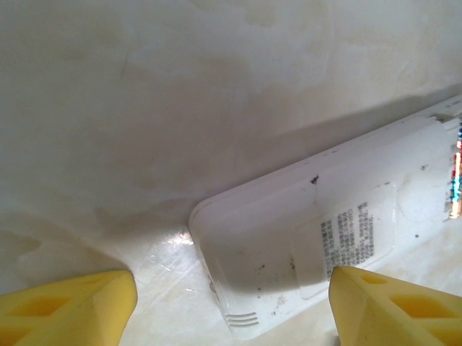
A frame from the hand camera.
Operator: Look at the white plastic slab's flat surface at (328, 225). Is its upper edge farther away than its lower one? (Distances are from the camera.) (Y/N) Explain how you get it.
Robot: Normal (right, down, forward): x=0.36, y=0.30, z=-0.88
Result: N
